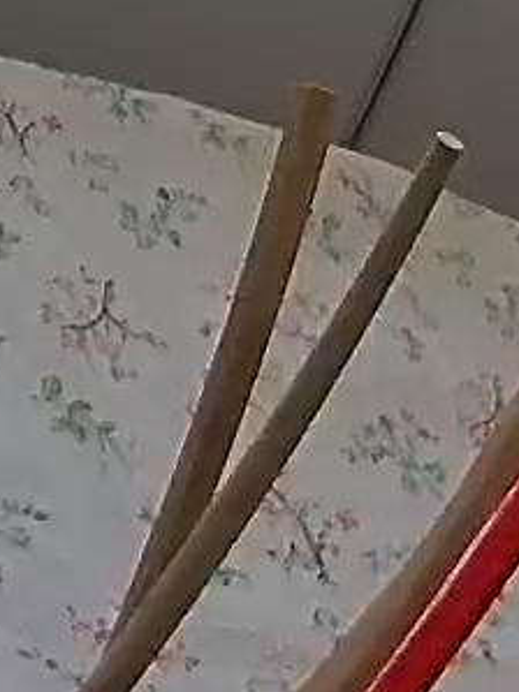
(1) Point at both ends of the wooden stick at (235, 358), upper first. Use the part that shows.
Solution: (320, 86) and (131, 624)
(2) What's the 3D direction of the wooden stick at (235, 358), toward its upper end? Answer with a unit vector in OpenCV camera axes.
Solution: [0.34, -0.93, -0.12]
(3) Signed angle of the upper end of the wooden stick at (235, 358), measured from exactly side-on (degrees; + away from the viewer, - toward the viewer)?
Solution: -8
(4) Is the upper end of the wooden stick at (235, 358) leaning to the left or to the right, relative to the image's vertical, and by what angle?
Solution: 19° to the right
